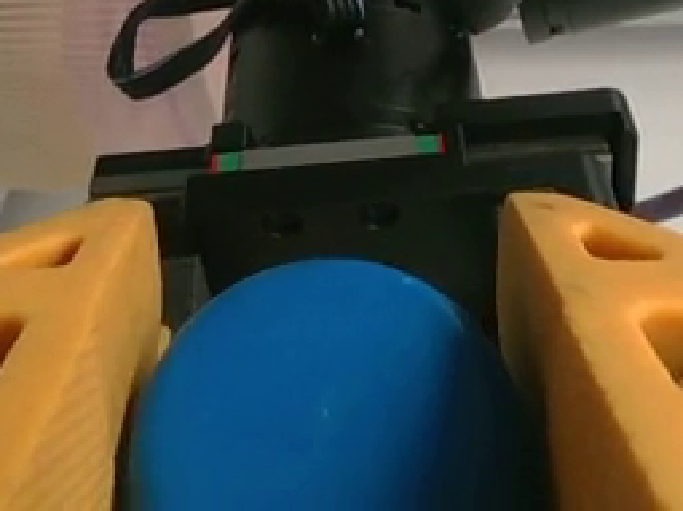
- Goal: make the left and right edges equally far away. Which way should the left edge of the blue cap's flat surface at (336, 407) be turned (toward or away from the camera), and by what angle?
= 0°.
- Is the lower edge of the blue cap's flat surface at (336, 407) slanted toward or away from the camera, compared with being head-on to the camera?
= Toward.
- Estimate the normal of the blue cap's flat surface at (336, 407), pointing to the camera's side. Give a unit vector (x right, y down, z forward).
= x=0.00, y=-0.46, z=-0.89
